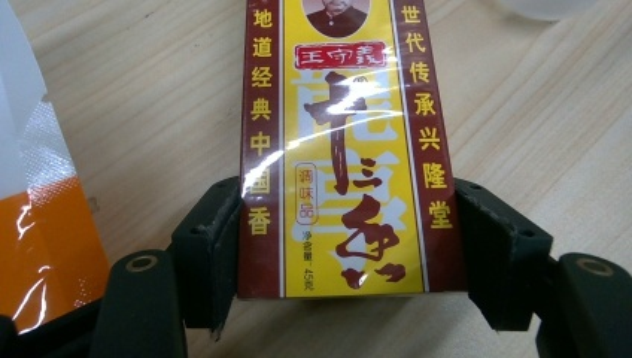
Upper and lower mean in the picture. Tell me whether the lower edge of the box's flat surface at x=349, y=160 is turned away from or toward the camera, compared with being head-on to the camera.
toward

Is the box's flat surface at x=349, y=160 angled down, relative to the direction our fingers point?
no

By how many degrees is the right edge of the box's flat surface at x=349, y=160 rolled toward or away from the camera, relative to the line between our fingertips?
0 deg

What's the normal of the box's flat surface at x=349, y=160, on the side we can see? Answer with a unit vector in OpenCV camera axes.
(0.00, -0.32, -0.95)

